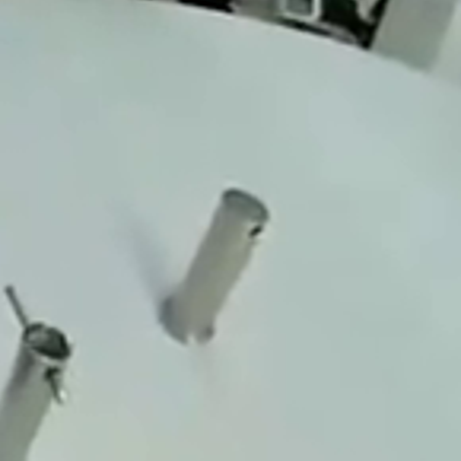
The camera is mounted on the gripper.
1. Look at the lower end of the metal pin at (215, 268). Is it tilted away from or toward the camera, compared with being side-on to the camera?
away
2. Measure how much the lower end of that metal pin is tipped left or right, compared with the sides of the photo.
left by 27 degrees
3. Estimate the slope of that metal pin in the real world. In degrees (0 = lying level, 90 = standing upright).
89 degrees
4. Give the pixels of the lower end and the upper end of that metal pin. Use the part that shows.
(177, 340) and (250, 194)
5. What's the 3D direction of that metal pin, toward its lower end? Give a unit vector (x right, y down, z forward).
[-0.41, 0.77, 0.48]
